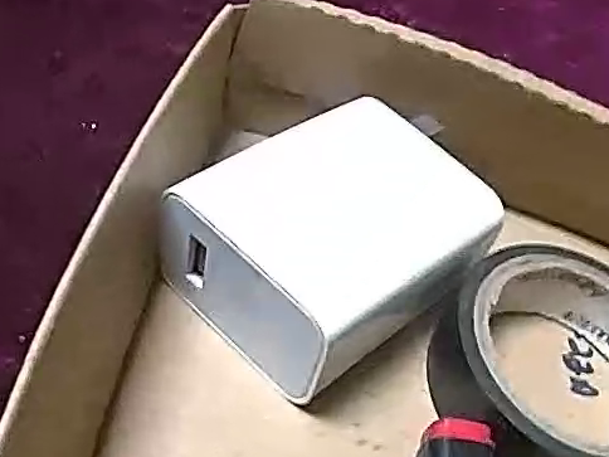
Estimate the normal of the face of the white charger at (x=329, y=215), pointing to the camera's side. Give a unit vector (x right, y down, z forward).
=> (0.25, -0.63, -0.74)
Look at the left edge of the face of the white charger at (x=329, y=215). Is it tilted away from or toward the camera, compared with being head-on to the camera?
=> toward the camera
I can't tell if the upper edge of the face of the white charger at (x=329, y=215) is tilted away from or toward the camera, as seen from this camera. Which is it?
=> away from the camera
